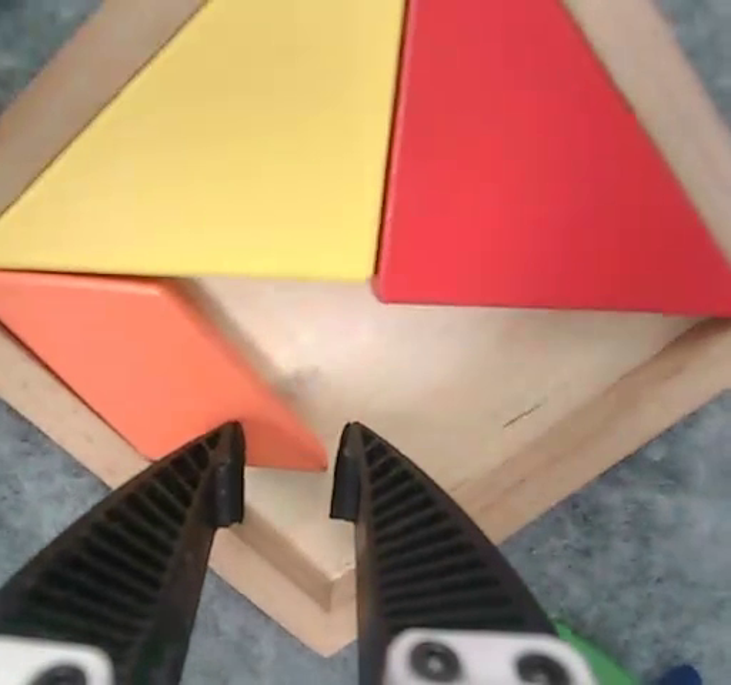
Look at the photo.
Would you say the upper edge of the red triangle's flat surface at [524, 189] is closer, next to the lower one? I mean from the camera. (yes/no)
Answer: yes
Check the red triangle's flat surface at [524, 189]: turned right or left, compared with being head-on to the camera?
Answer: right
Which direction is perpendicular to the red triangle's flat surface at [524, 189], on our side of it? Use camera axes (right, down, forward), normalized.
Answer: (0.16, 0.36, -0.92)
